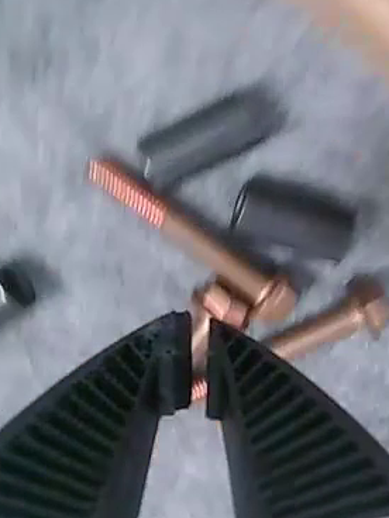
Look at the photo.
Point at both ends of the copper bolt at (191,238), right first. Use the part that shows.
(289,314) and (91,160)

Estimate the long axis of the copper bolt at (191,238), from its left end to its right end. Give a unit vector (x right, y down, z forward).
[0.79, 0.61, 0.08]

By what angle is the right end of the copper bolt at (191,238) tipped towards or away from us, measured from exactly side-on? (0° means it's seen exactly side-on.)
3° away from us

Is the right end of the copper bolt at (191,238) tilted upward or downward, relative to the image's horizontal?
downward

